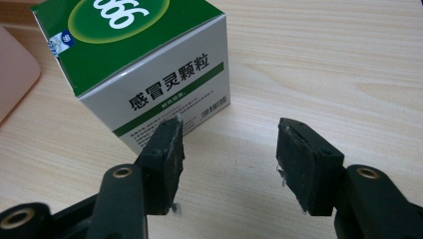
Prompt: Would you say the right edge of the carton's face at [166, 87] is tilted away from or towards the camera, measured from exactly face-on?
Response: Away.

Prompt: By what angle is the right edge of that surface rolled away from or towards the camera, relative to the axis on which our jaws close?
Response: Away by 37°.

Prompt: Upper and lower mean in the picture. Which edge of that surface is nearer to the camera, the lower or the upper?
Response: Upper.

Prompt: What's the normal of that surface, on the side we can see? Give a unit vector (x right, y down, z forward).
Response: (0.60, 0.65, -0.46)

